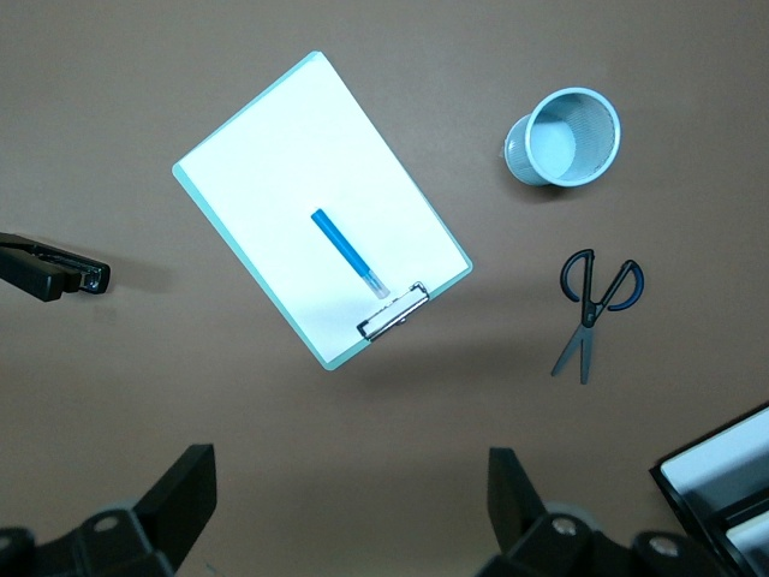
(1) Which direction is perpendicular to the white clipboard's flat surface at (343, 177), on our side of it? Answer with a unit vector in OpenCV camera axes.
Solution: (-0.05, 0.15, -0.99)
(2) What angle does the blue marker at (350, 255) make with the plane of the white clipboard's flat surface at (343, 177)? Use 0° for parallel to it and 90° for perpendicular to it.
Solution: 4 degrees.
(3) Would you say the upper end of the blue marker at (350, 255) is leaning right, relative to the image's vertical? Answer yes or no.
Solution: No.
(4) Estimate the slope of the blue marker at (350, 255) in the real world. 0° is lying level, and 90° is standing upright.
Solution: 3 degrees.
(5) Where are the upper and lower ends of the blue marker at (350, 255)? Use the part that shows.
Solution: (314, 211) and (385, 297)
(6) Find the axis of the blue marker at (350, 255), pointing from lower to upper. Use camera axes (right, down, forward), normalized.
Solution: (-0.63, -0.76, -0.15)
